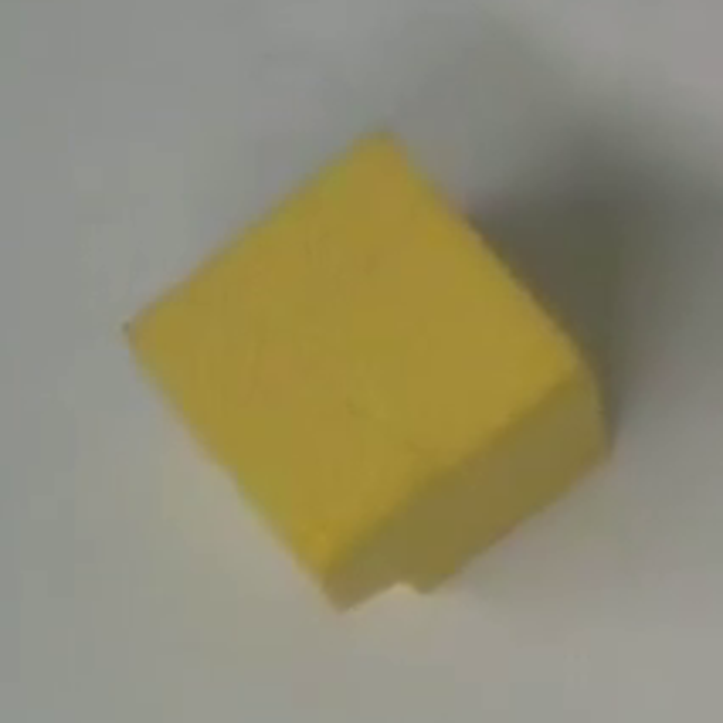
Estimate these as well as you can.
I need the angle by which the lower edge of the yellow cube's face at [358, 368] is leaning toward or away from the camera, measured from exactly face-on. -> 15° toward
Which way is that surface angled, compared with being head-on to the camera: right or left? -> Left
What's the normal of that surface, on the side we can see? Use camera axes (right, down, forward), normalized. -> (-0.15, -0.27, -0.95)
